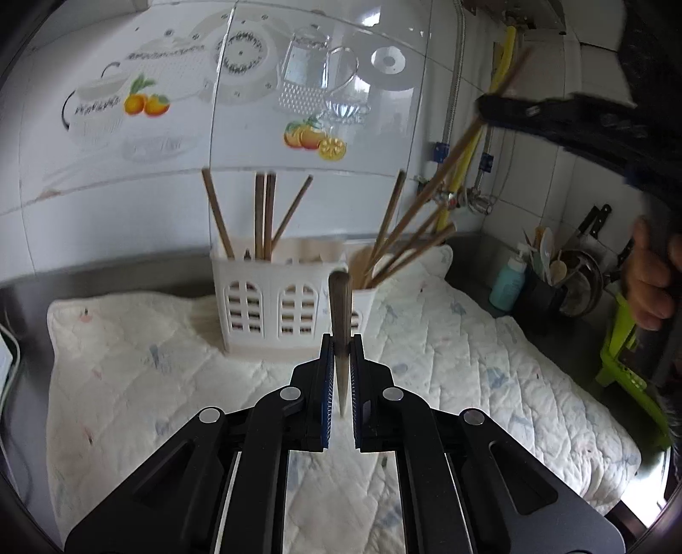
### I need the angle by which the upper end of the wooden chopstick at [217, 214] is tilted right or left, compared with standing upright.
14 degrees left

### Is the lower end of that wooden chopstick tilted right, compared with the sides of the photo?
yes

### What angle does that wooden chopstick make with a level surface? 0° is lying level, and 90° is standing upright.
71 degrees

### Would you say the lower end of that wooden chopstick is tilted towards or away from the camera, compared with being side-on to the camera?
away

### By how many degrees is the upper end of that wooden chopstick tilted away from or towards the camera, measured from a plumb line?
13 degrees towards

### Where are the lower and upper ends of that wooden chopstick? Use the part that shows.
[232, 259] and [204, 167]

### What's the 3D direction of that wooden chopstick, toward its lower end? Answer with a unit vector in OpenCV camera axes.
x=-0.01, y=0.69, z=0.72

